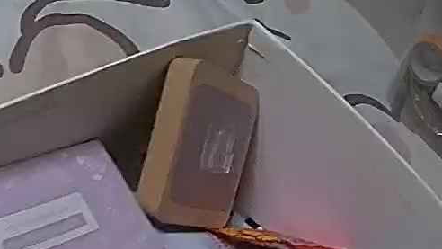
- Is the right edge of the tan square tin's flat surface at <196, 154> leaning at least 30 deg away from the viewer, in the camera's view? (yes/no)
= yes
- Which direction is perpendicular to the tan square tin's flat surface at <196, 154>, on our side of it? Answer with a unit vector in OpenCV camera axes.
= x=0.79, y=0.14, z=-0.60
